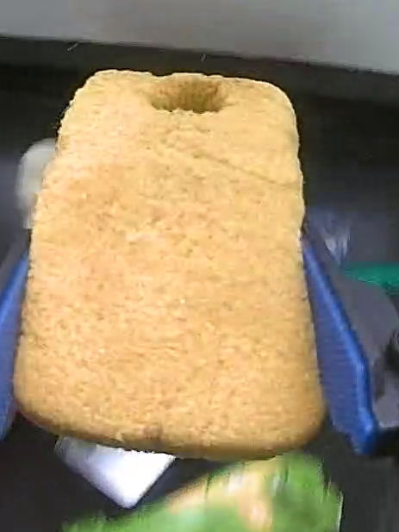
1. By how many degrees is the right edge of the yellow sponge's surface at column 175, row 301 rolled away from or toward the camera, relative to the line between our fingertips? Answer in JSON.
{"direction": "toward", "degrees": 1}
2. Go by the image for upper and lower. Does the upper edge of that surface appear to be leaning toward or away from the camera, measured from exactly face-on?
Away.
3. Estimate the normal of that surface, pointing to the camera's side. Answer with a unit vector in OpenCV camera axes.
(0.04, -0.41, -0.91)
